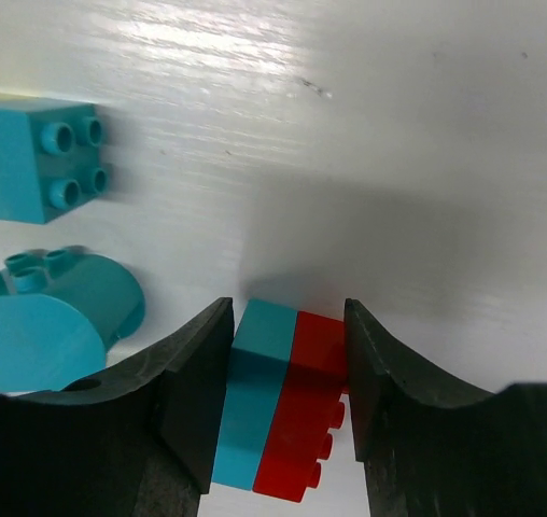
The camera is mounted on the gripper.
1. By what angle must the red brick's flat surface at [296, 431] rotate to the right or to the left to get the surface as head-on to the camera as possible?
turn it 6° to the right
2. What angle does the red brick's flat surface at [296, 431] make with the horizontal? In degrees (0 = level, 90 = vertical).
2°
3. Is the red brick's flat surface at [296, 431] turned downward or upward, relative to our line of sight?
downward
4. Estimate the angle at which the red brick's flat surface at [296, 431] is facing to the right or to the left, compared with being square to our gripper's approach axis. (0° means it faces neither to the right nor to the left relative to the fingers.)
3° to the left
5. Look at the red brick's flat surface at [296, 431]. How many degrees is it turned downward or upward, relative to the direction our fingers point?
28° upward
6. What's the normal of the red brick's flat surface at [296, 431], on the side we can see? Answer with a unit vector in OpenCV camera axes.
x=-0.13, y=0.37, z=-0.92
